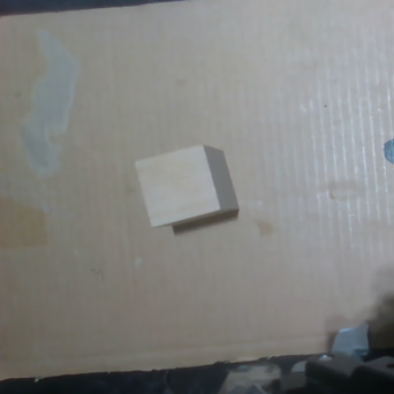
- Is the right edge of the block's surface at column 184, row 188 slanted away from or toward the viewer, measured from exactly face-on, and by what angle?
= 20° toward the viewer
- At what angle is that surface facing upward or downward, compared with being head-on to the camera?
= 1° upward
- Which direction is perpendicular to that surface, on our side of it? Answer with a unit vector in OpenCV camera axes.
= (-0.32, 0.00, -0.95)
